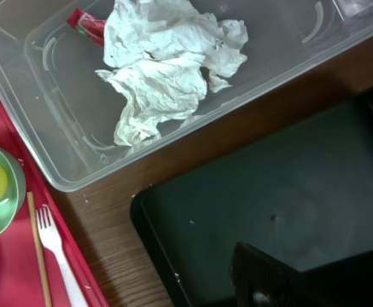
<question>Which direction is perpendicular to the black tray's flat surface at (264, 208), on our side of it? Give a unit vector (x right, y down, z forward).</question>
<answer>x=0.10, y=0.08, z=-0.99</answer>
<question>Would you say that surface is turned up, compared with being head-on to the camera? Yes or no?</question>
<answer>No.</answer>
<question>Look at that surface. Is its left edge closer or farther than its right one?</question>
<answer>Closer.</answer>
